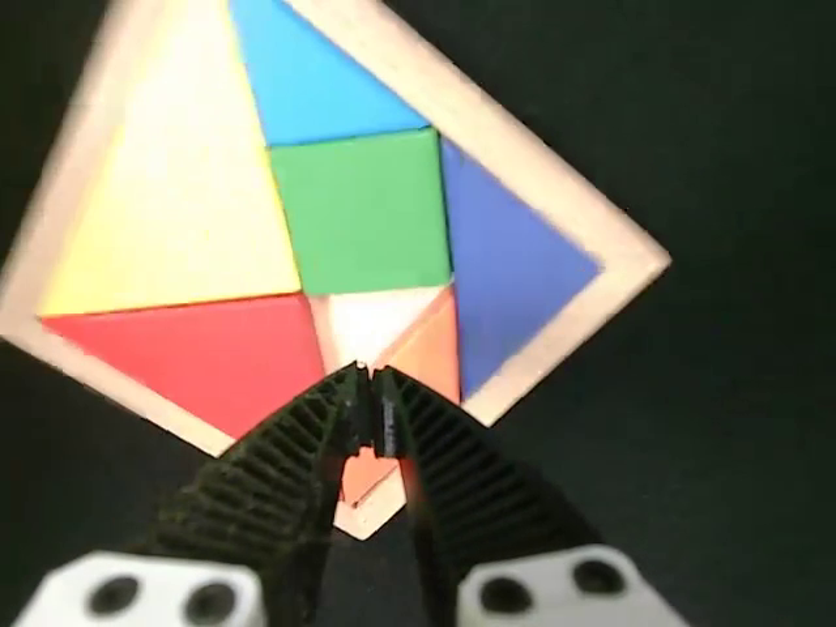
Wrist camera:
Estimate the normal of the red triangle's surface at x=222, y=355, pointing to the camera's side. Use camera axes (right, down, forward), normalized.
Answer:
(-0.04, 0.46, -0.89)
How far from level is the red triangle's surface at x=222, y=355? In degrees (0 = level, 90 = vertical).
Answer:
2 degrees.
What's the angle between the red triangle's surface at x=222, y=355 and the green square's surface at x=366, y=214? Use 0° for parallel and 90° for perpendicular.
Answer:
3 degrees.
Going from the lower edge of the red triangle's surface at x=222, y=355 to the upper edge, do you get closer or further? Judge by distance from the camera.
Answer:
Closer.
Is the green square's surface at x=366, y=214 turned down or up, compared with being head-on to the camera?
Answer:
Down.
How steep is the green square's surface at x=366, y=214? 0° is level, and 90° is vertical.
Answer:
2 degrees.
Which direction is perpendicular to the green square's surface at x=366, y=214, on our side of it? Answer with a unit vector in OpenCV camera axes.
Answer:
(-0.04, 0.42, -0.91)
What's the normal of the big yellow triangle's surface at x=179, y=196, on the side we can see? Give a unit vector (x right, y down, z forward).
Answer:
(-0.03, 0.42, -0.91)
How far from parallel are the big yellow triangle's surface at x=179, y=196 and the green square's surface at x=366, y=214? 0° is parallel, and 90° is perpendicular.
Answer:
1 degree.
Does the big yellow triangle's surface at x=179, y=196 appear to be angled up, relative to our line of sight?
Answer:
No.
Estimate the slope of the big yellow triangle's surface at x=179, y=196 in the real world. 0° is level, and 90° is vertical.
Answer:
2 degrees.
